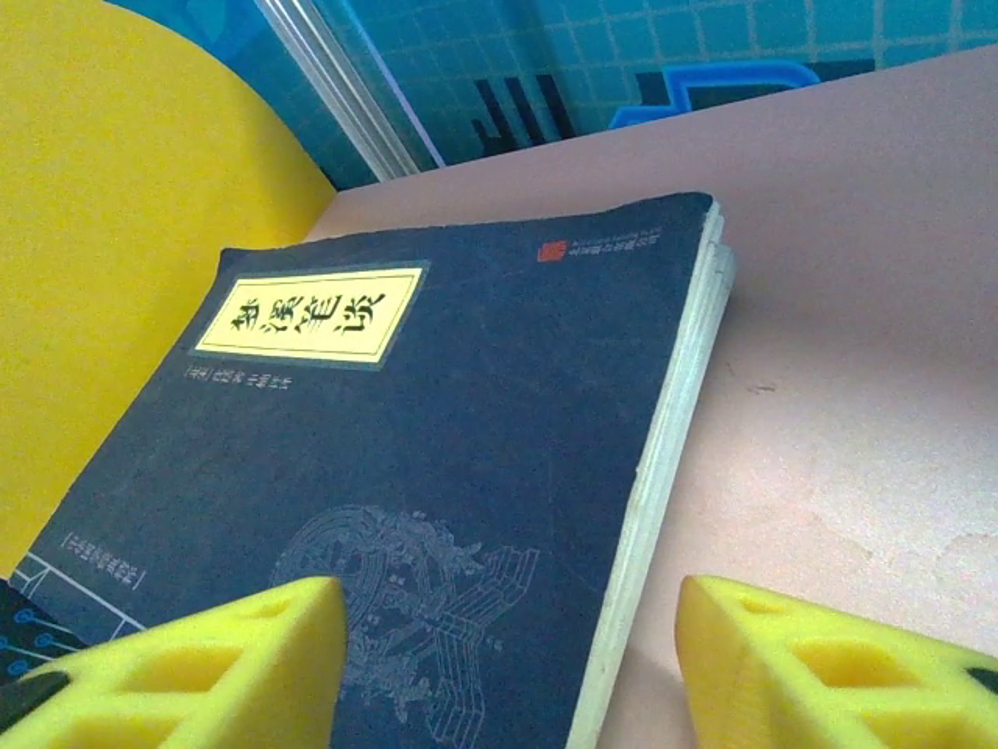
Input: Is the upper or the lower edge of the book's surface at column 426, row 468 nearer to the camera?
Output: lower
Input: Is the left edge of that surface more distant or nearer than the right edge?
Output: more distant
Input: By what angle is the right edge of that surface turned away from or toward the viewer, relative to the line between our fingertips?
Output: 27 degrees toward
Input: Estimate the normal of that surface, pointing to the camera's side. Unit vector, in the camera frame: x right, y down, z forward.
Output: [-0.47, -0.51, -0.72]
